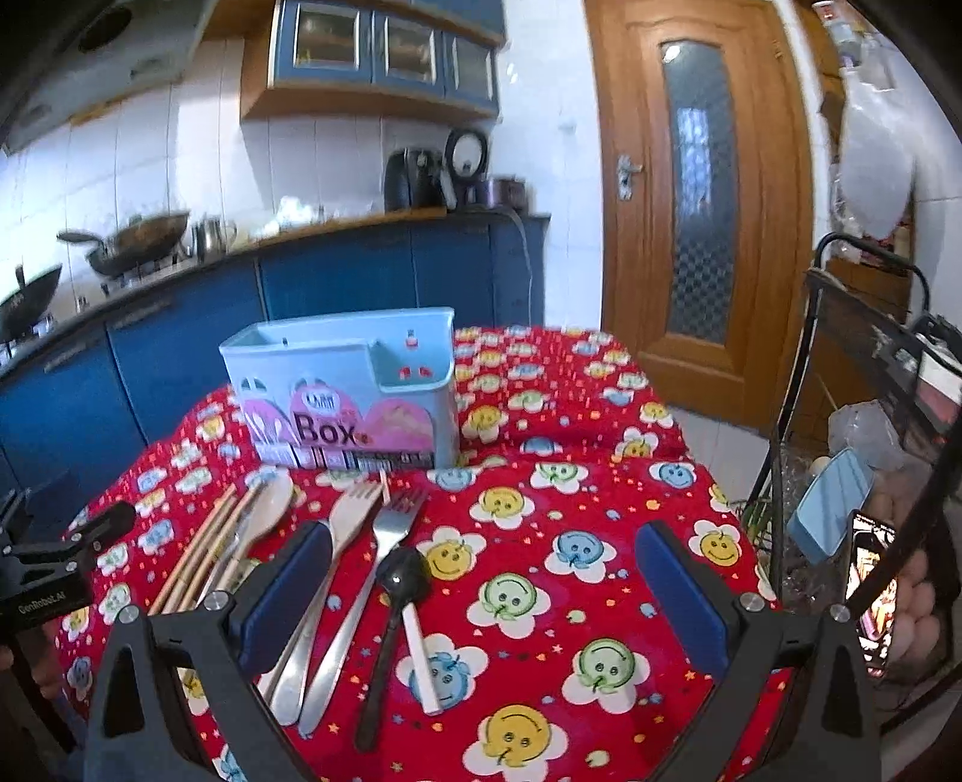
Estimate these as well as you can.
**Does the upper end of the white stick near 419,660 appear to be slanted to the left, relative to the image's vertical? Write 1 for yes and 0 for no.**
1

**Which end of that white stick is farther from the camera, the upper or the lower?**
the upper end

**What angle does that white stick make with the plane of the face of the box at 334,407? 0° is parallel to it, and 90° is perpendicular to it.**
70°

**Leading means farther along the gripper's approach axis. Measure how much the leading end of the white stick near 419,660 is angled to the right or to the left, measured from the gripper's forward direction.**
17° to the left

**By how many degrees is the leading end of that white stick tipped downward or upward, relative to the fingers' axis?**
13° upward

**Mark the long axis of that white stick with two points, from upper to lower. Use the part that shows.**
407,603 and 433,715

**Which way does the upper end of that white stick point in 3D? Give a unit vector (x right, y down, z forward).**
x=-0.28, y=-0.39, z=0.88

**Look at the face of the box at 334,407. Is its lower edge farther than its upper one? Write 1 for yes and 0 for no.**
1

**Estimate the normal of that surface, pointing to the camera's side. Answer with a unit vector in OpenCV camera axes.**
x=-0.06, y=0.46, z=-0.89

